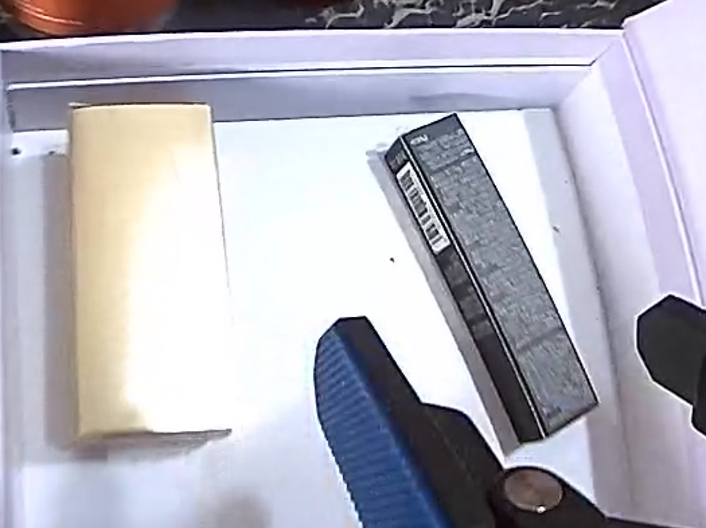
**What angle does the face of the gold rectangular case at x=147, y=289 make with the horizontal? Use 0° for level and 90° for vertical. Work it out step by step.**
Normal (right, down, forward): x=0.31, y=-0.28, z=-0.91
Up: x=0.30, y=-0.26, z=-0.92
Result: 1 degree.

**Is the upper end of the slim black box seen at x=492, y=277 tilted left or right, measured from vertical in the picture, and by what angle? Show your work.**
Ends: upper x=413, y=127; lower x=562, y=430
Result: Left by 26 degrees.

